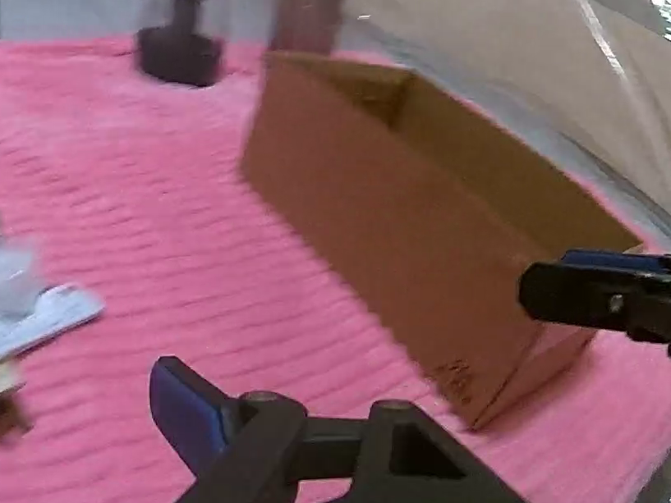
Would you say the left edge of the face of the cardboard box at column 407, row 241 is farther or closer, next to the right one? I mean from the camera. Farther
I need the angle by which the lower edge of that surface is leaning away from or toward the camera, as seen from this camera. 7° away
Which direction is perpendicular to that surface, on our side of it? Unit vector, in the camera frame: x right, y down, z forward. (-0.71, 0.10, -0.69)
